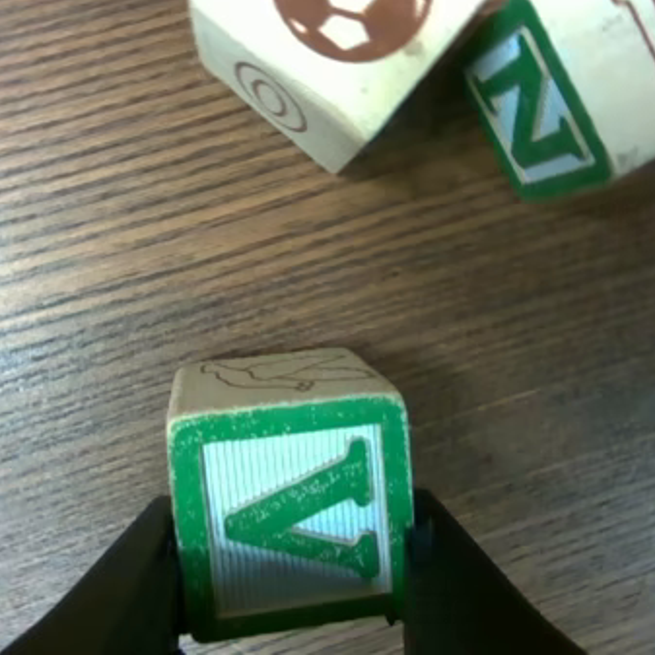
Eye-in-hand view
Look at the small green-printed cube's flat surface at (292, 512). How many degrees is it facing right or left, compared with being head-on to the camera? 4 degrees right.
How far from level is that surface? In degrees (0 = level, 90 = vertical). 2 degrees.
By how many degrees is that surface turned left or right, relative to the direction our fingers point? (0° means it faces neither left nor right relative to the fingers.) 4 degrees right.
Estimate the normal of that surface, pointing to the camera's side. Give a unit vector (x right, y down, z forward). x=0.12, y=0.04, z=-0.99
